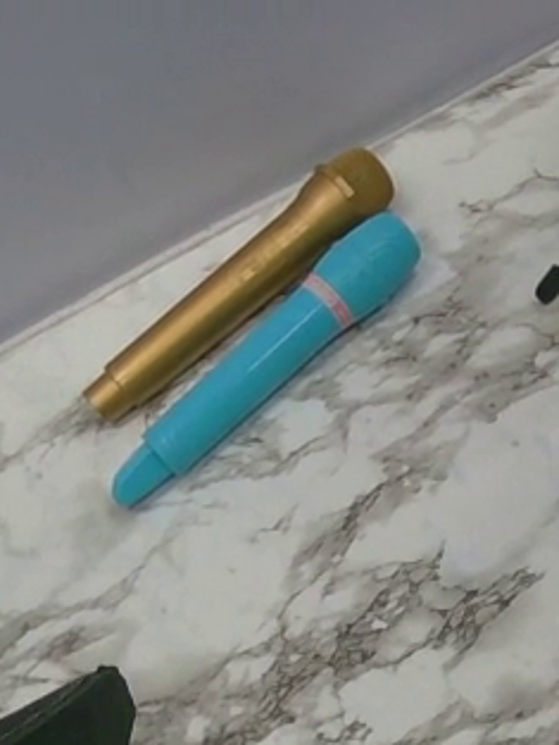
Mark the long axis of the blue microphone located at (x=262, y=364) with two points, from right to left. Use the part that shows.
(x=409, y=228) and (x=116, y=500)
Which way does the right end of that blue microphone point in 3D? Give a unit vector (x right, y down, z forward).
[0.73, -0.68, 0.10]
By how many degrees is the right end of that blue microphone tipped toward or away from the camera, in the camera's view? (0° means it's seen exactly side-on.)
6 deg away
